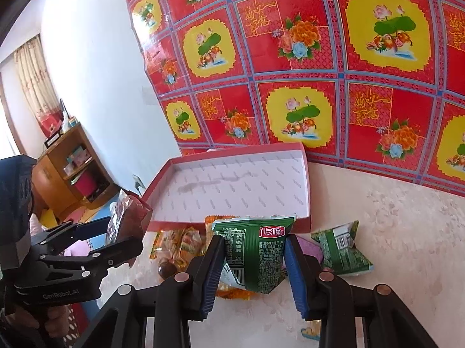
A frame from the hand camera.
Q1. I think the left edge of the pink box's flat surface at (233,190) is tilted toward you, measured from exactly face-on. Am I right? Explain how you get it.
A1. Normal (right, down, forward): (-0.27, -0.77, -0.58)
Result: nope

